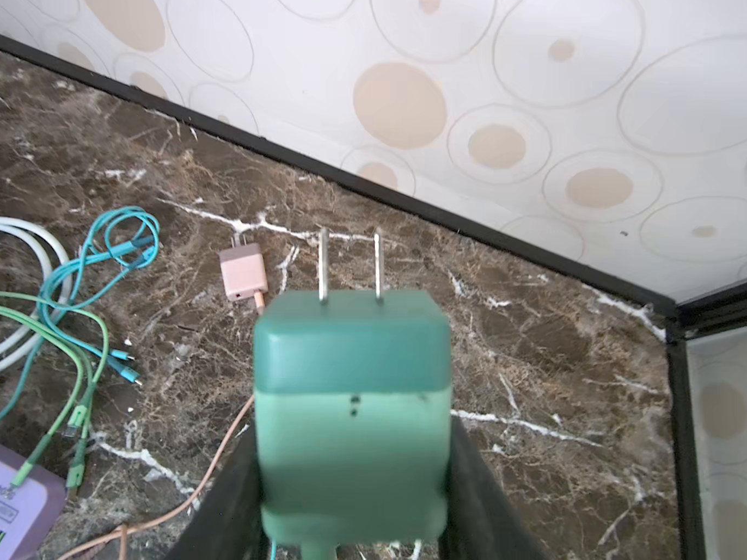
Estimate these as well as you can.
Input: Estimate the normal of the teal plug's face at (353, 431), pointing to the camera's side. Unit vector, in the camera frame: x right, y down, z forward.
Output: [0.08, 0.16, -0.98]
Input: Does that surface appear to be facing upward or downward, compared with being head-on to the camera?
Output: down
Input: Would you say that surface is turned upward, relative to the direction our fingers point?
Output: yes
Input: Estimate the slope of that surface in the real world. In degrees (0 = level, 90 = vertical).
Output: 30 degrees
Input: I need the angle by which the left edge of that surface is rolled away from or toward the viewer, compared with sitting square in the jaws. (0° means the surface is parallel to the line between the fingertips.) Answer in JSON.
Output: {"direction": "toward", "degrees": 1}
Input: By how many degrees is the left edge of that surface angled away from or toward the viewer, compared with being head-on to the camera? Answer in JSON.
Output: {"direction": "toward", "degrees": 2}
